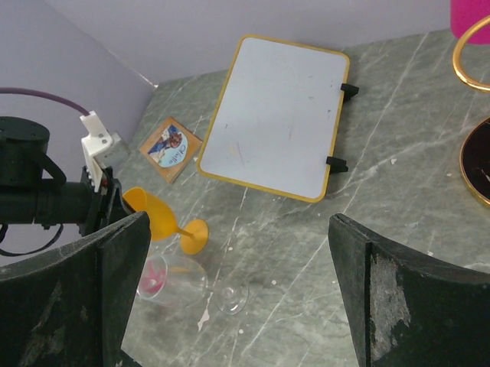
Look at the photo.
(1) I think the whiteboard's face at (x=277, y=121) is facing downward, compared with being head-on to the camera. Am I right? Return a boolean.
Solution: False
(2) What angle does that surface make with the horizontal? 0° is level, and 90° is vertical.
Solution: 33 degrees
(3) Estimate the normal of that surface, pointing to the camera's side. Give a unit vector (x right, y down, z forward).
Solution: [-0.02, -0.32, -0.95]
